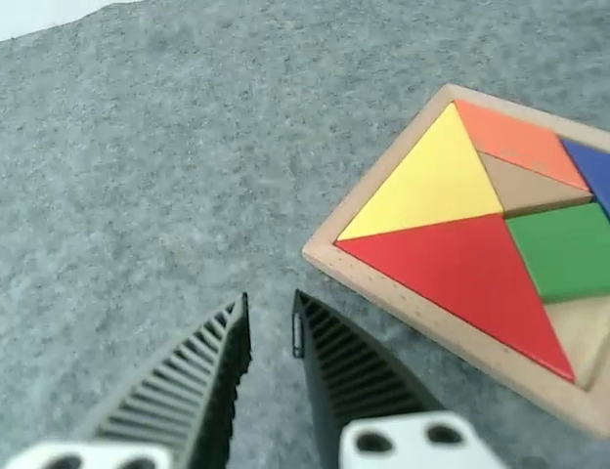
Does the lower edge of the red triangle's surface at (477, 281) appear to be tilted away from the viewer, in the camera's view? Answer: no
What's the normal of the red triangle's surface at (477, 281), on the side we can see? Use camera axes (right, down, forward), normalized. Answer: x=-0.15, y=-0.52, z=-0.84
